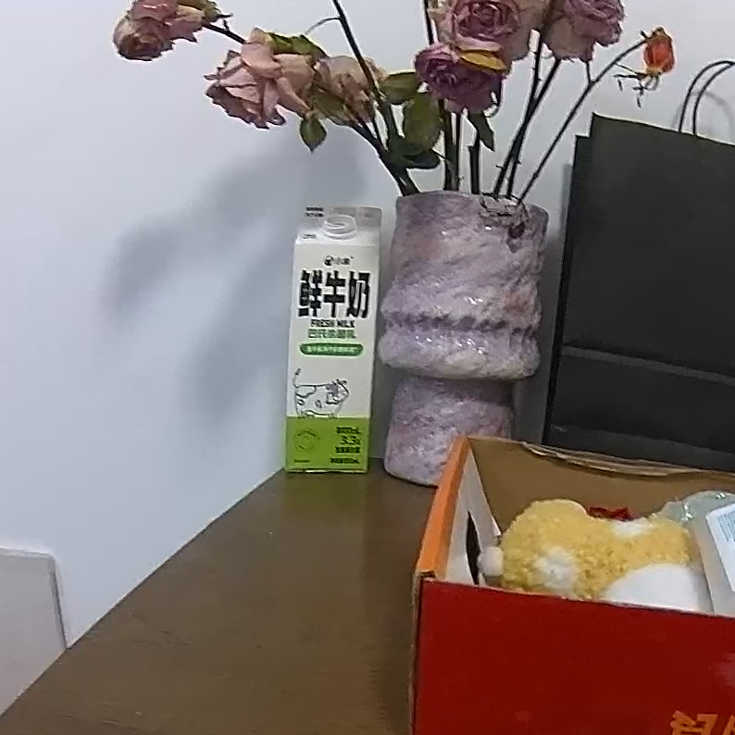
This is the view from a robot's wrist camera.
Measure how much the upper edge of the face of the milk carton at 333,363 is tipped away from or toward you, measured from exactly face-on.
Toward by 5 degrees.
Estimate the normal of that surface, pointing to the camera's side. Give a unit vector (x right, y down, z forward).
(0.02, 0.09, -1.00)
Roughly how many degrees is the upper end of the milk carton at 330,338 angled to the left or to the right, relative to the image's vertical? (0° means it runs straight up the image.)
Right by 2 degrees.
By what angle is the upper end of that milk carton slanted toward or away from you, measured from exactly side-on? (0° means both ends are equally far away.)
Toward by 3 degrees.
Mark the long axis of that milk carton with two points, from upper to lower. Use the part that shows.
336,206 and 327,471
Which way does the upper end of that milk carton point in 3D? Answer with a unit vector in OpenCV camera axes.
(0.03, -1.00, -0.08)
